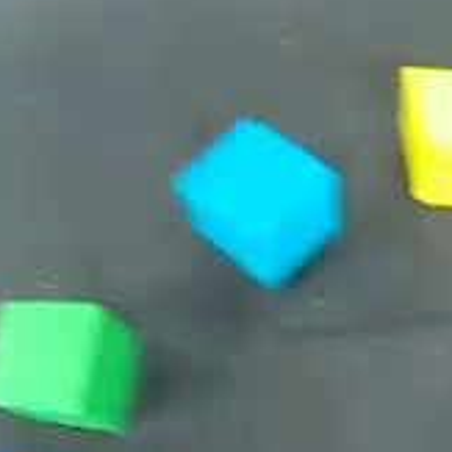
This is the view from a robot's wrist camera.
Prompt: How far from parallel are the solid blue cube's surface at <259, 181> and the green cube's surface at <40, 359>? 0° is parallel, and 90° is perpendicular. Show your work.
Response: Normal (right, down, forward): [-0.21, -0.43, -0.88]
Other normal: [-0.20, -0.47, -0.86]
Result: 2°.

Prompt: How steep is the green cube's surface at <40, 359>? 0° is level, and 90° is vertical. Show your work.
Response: Normal (right, down, forward): [-0.20, -0.47, -0.86]
Up: [-0.21, -0.48, -0.85]
Result: 1°.

